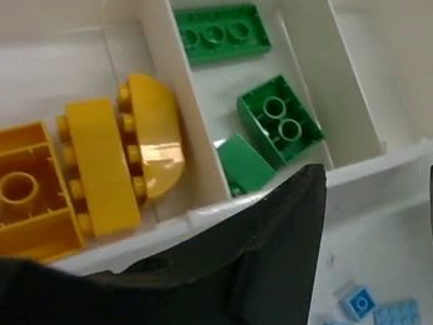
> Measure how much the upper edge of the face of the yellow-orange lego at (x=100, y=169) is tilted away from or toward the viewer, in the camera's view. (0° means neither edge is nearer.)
15 degrees away
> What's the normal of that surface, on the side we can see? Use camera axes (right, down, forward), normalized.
x=0.16, y=-0.27, z=-0.95
